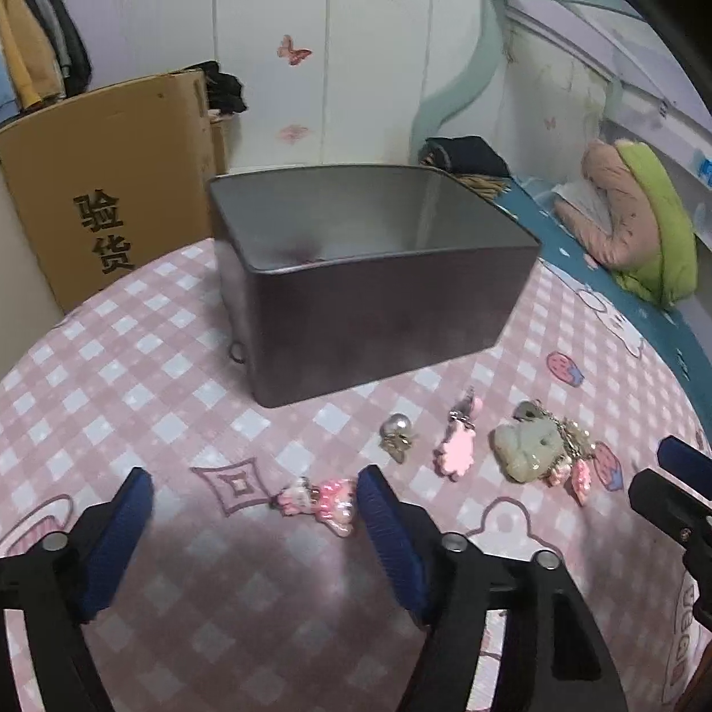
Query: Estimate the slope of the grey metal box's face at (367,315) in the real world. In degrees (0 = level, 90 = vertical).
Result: 89°
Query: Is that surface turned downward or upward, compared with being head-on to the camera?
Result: downward
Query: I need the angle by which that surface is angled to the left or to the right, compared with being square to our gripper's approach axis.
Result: to the right by 18°
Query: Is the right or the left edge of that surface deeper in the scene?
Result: the right edge
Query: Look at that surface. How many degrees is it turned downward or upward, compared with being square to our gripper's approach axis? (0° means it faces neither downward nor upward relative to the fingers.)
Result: downward by 36°
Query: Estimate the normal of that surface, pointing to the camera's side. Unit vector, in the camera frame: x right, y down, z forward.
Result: [0.42, 0.71, -0.56]
